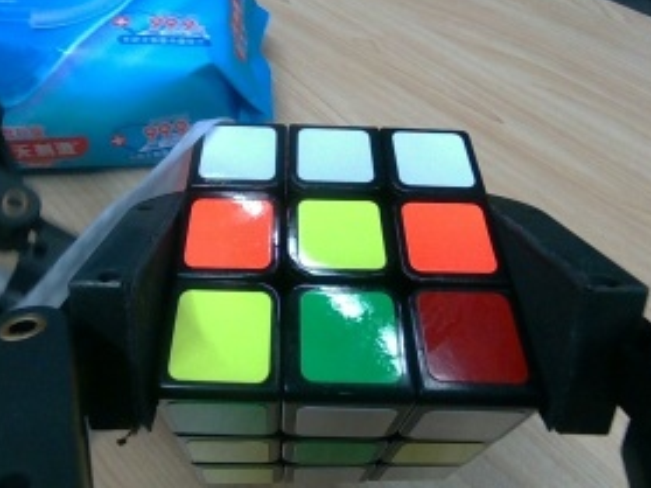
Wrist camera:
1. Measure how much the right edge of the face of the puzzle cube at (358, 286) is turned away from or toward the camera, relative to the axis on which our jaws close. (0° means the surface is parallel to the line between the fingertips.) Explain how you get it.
Normal (right, down, forward): [0.09, -0.54, -0.83]
Line between the fingertips: [1.00, 0.00, 0.10]
Result: 1 degree away from the camera
